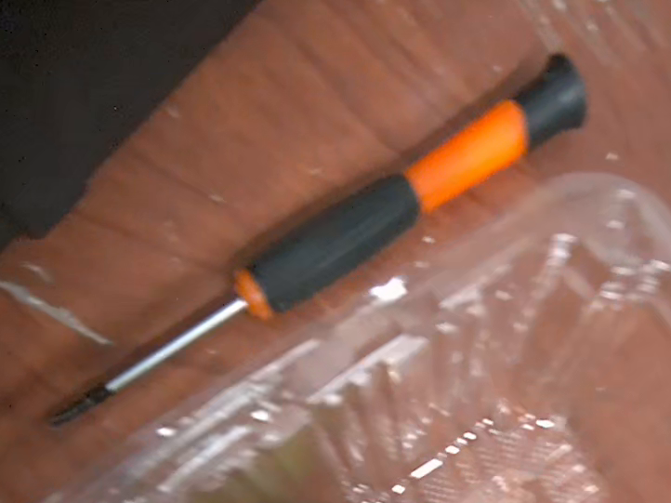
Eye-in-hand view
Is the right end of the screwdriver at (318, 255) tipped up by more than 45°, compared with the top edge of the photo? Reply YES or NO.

NO

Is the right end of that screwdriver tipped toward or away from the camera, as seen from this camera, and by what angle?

away from the camera by 3°

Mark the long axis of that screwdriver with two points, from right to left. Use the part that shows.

(583, 85) and (52, 427)

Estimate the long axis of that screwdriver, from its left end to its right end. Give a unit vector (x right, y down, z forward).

[0.86, -0.51, 0.07]

